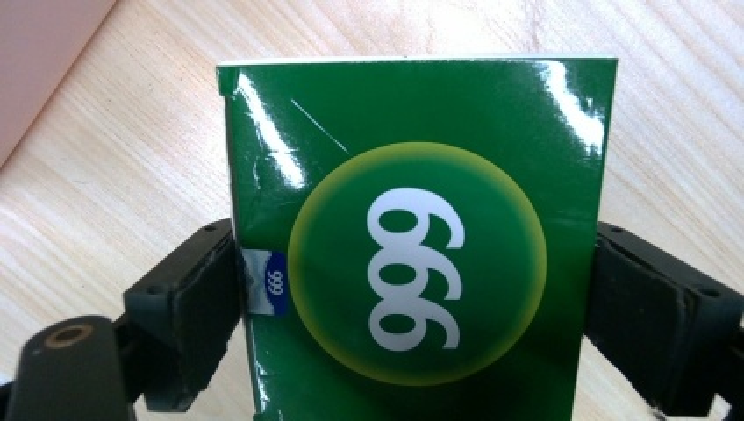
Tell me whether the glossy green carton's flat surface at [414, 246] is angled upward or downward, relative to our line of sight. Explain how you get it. Normal (right, down, forward): [-0.06, 0.23, -0.97]
Result: downward
